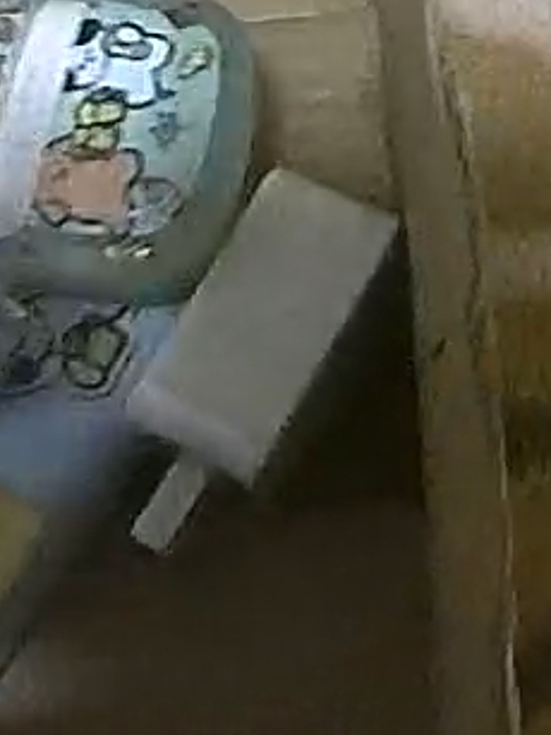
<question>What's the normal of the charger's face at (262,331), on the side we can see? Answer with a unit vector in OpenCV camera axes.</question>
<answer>(-0.03, -0.20, -0.98)</answer>
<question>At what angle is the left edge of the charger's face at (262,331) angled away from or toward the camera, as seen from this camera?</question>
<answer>Away by 2°</answer>
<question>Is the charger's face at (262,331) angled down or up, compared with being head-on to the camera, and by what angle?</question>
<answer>Up by 13°</answer>
